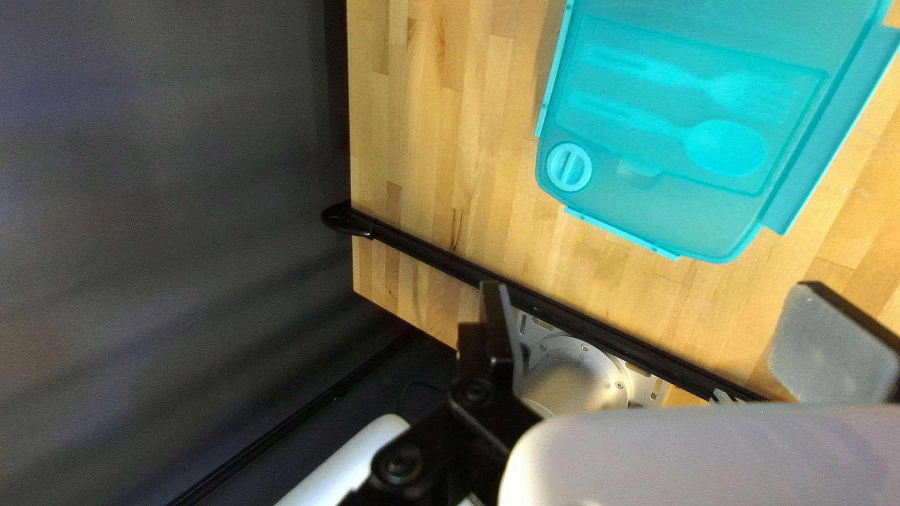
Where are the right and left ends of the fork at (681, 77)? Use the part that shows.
(791, 107) and (583, 50)

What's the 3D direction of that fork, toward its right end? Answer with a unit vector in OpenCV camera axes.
x=0.78, y=0.43, z=-0.46

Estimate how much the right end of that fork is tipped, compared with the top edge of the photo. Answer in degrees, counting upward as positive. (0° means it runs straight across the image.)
-15

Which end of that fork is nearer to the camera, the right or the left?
the right end

